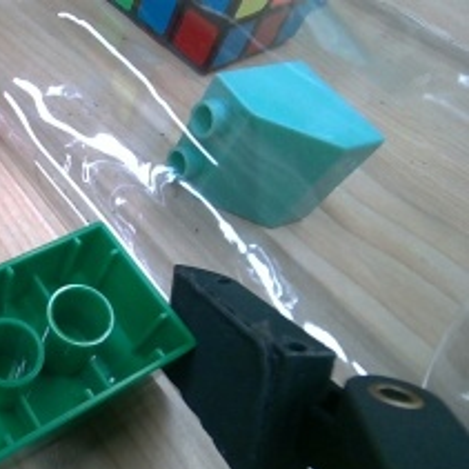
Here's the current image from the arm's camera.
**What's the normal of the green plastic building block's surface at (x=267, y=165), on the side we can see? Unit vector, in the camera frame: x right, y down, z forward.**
[-0.21, 0.68, -0.70]

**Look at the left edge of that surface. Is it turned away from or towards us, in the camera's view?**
Away.

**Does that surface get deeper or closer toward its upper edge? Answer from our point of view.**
Closer.

